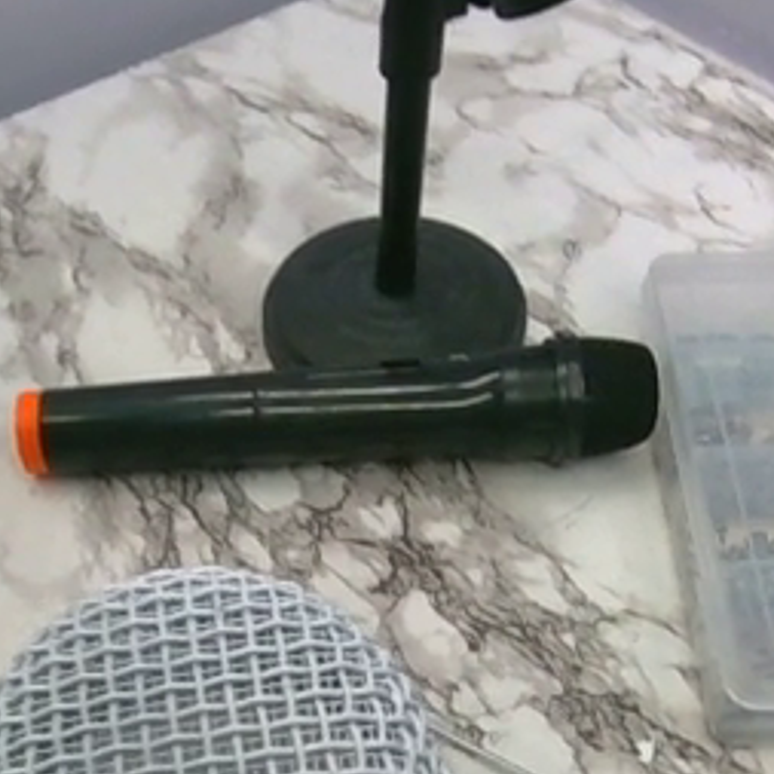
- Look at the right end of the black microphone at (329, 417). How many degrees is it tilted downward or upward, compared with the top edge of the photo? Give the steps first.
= Ends: right (656, 400); left (15, 435)
Result: Upward by 3 degrees.
